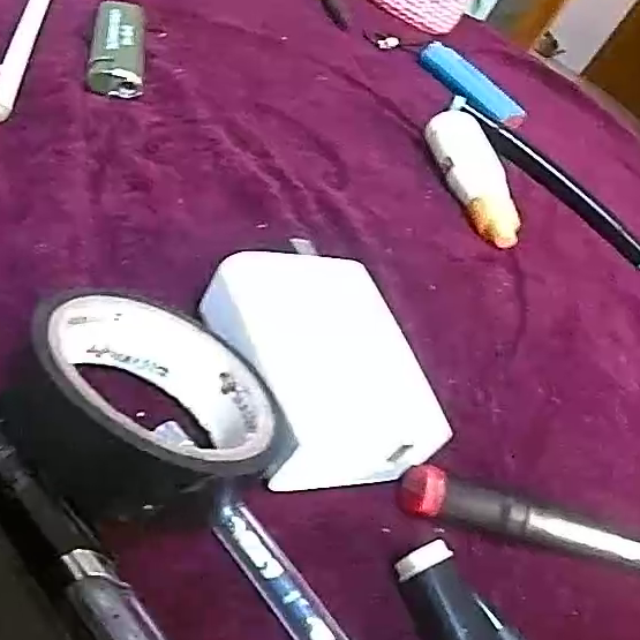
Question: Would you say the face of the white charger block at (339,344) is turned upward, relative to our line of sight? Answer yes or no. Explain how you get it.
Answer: Normal (right, down, forward): [0.43, -0.62, -0.66]
Result: Yes

